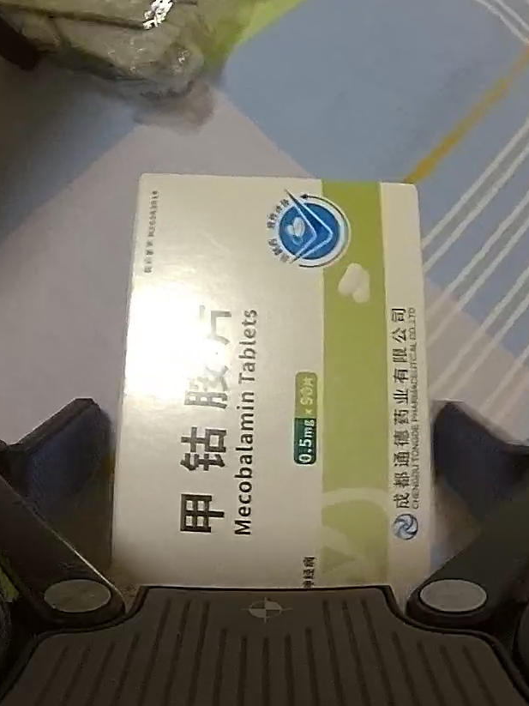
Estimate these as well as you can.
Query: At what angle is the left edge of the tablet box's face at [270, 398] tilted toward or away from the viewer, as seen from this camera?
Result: toward by 1°
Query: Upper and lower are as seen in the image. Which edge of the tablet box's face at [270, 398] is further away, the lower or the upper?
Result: upper
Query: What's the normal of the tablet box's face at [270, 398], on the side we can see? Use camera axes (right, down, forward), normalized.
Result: [0.01, -0.22, -0.98]
